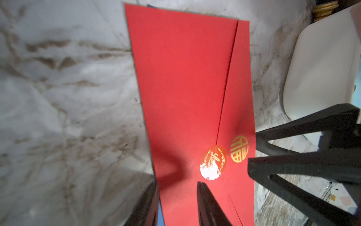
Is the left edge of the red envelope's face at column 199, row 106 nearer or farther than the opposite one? nearer
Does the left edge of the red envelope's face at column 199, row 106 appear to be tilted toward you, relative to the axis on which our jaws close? yes
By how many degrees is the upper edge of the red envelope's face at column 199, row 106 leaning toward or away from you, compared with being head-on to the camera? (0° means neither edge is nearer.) toward me by 4 degrees
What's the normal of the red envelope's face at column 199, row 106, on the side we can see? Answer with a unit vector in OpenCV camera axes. [0.48, 0.09, -0.87]
